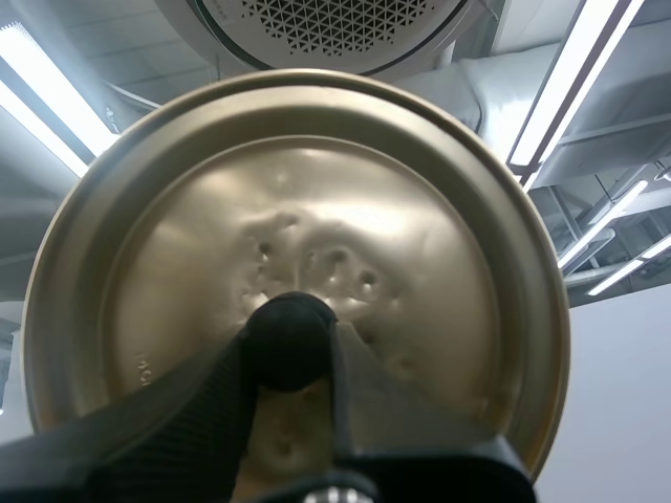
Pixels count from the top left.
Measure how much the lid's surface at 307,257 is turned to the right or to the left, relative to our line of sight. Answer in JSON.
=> {"direction": "left", "degrees": 4}
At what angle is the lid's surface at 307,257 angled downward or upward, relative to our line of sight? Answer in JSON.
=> {"direction": "up", "degrees": 3}
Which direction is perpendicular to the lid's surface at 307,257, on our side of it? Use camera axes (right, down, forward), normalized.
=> x=-0.01, y=-0.06, z=-1.00
